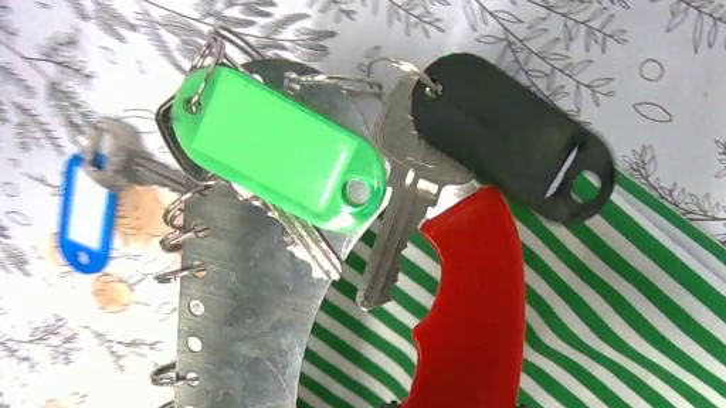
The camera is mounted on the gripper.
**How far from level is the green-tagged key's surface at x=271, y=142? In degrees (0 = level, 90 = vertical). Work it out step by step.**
Normal (right, down, forward): (-0.16, 0.03, -0.99)
Up: (-0.39, 0.05, -0.92)
Result: 14 degrees

